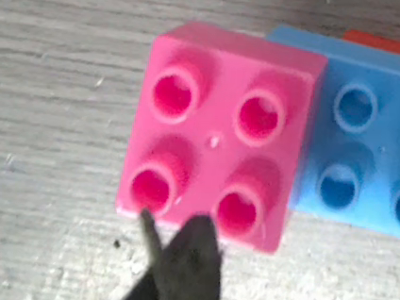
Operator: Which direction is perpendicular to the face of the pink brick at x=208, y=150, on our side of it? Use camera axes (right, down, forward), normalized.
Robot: x=-0.35, y=0.22, z=-0.91
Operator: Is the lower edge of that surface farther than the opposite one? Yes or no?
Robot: Yes
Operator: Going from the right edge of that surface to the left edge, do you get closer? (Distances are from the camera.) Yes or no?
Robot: No
